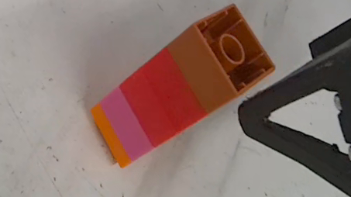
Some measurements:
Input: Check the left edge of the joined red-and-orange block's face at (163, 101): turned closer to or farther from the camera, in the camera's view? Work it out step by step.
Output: Normal (right, down, forward): (-0.56, 0.37, -0.74)
Result: farther from the camera
